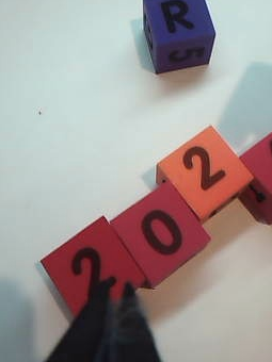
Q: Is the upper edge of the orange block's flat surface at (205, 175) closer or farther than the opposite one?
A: Farther
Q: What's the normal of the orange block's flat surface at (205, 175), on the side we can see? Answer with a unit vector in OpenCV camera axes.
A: [-0.02, -0.25, -0.97]
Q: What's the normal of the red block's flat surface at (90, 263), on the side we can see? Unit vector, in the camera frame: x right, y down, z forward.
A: [-0.03, -0.26, -0.97]
